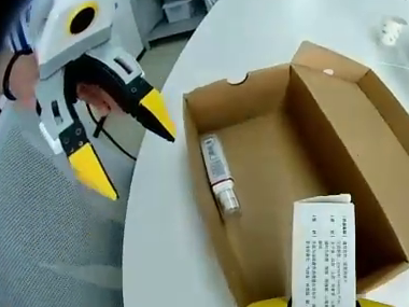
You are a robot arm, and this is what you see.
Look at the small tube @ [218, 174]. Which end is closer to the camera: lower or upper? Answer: lower
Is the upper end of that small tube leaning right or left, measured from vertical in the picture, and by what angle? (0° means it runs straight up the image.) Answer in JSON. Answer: {"direction": "left", "degrees": 16}
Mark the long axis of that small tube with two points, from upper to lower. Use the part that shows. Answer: [208, 134] and [231, 214]
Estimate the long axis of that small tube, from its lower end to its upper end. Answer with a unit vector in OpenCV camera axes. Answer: (-0.21, -0.80, 0.56)
